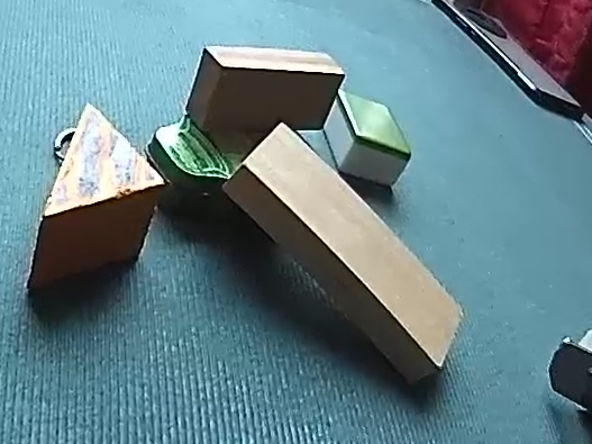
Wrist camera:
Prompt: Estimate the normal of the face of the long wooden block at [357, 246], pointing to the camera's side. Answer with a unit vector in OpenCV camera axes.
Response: [0.55, -0.49, -0.67]

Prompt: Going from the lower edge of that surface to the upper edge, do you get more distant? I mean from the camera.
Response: yep

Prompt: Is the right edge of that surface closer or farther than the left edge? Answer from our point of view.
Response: farther

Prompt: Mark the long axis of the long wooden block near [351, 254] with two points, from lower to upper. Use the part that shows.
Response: [445, 362] and [251, 151]

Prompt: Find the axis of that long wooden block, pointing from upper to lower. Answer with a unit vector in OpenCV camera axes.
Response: [0.71, 0.71, 0.07]

